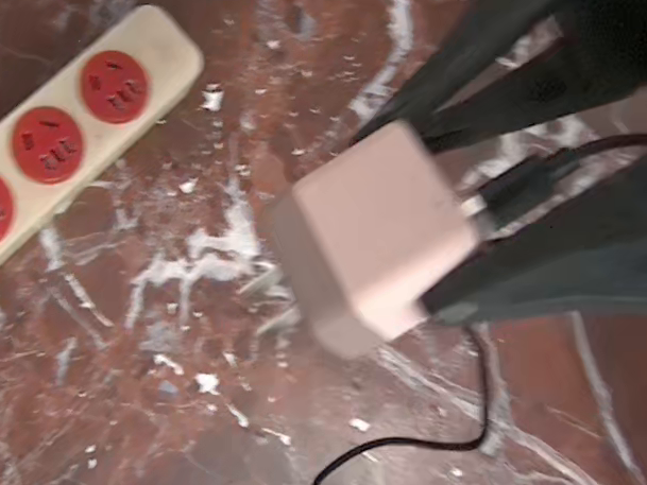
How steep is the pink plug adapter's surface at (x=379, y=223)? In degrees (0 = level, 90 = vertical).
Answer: 45°.
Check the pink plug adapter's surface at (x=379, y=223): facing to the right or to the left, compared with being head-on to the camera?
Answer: To the left.
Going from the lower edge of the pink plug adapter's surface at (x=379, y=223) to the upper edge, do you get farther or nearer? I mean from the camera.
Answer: Farther.
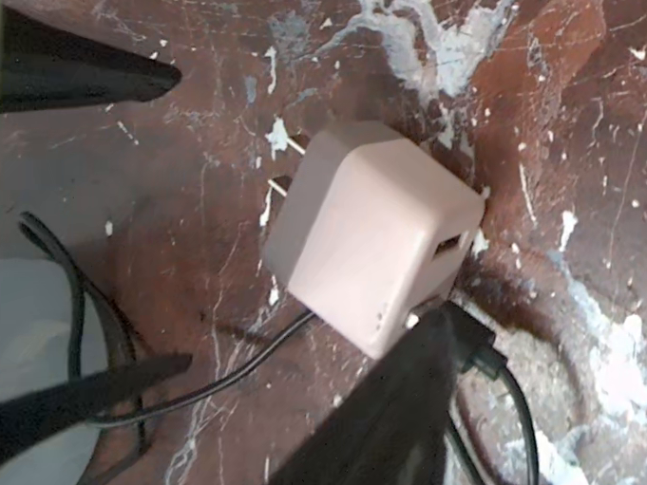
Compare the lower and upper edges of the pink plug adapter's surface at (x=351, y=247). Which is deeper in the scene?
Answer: The lower edge.
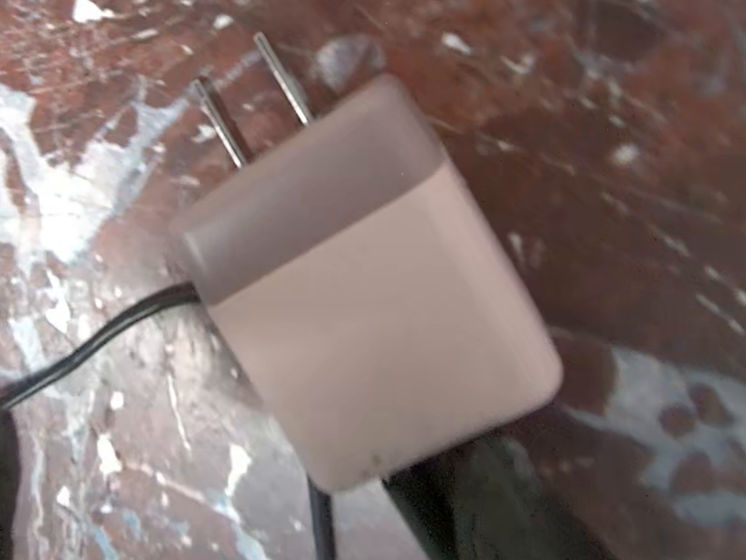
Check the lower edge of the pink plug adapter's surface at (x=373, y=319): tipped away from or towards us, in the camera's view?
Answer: Away from us.
